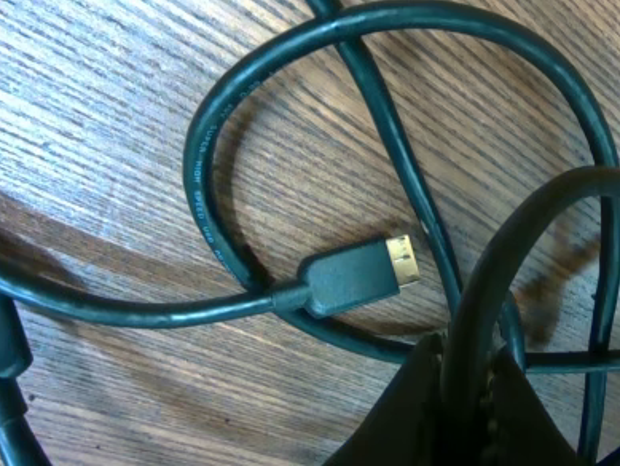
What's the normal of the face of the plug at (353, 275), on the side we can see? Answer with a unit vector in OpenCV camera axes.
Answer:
x=-0.08, y=0.14, z=-0.99
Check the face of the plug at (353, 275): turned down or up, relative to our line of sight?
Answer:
Down
